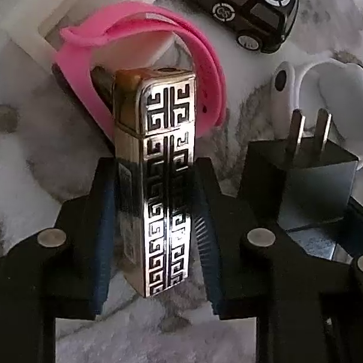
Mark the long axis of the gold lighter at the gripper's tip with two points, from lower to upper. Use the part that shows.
x=156, y=296 and x=154, y=68
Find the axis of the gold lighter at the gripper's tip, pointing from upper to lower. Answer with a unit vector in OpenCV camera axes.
(-0.02, 0.88, 0.48)
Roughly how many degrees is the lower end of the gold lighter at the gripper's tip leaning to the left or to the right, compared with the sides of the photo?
1 degree to the right
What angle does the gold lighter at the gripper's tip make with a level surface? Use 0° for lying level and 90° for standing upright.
23 degrees
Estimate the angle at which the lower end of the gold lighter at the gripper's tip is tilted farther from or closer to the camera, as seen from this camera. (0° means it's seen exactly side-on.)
32 degrees farther from the camera
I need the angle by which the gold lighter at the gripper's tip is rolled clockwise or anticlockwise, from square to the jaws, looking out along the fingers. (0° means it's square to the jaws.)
1 degree anticlockwise
